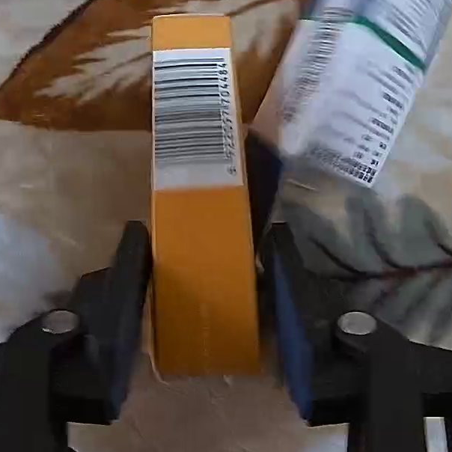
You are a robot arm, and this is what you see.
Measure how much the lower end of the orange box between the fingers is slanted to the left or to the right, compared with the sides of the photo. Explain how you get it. Ends: lower (207, 377); upper (193, 13)
Result: 2° right
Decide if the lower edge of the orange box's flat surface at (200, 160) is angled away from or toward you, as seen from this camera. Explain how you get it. Normal (right, down, forward): x=0.04, y=-0.24, z=-0.97
Result: toward
